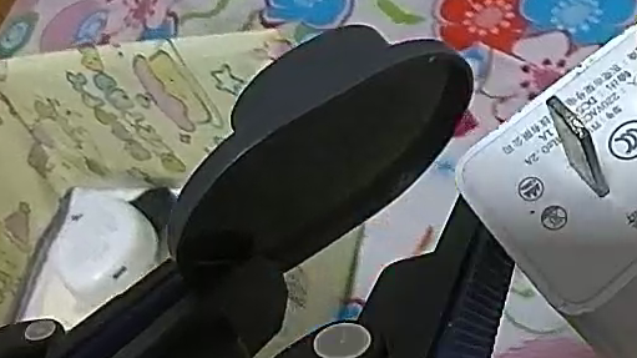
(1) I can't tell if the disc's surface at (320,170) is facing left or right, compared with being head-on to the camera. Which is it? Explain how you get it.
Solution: Normal (right, down, forward): [0.52, 0.64, -0.57]
Result: right
